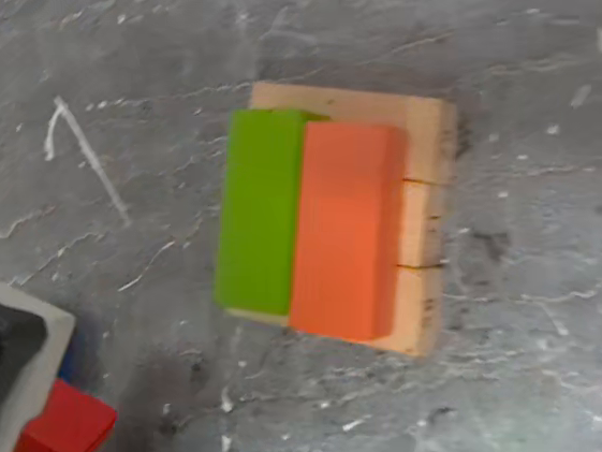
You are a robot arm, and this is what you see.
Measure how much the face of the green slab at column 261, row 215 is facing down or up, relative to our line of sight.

2° up

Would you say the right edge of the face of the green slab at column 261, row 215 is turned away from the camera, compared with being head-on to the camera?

no

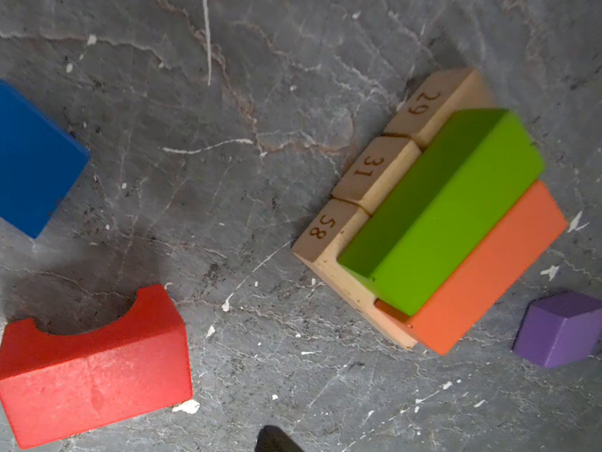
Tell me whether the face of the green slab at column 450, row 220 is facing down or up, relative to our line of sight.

down

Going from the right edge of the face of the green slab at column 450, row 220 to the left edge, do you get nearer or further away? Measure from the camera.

nearer

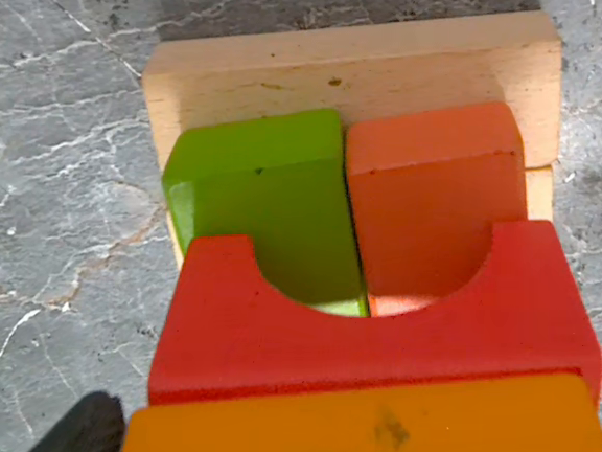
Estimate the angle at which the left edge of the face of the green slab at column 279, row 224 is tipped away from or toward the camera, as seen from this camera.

5° away from the camera

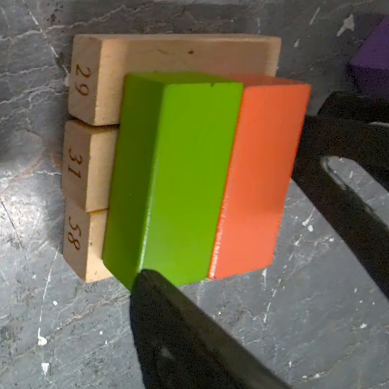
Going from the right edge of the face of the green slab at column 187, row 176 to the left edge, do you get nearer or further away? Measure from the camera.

nearer

